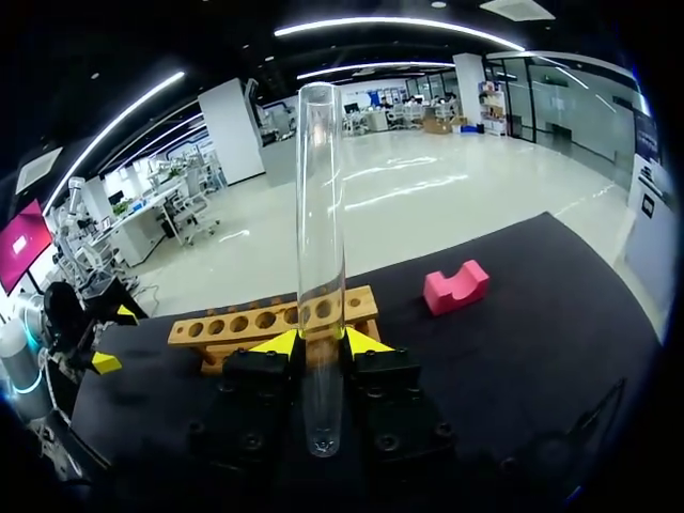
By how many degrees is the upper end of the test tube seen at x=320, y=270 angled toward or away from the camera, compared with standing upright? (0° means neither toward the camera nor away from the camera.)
away from the camera by 30°
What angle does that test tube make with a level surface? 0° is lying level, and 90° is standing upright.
55°
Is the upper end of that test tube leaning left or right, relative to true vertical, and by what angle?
right by 22°
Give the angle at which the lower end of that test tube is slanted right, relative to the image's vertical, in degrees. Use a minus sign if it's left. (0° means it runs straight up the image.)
0
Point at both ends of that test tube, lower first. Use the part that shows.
x=324, y=456 and x=321, y=82
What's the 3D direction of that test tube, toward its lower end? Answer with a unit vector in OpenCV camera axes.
(0.00, 1.00, 0.07)
